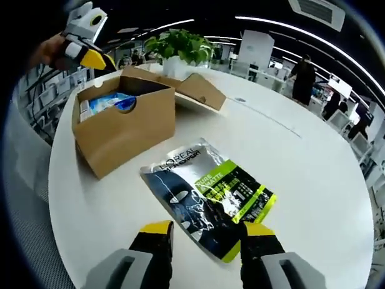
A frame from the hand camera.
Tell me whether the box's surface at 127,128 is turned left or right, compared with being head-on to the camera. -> Right
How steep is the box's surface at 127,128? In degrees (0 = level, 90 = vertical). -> 90°
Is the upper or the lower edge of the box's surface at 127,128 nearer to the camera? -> Upper
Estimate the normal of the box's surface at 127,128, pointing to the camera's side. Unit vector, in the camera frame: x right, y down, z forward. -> x=0.70, y=0.49, z=-0.52
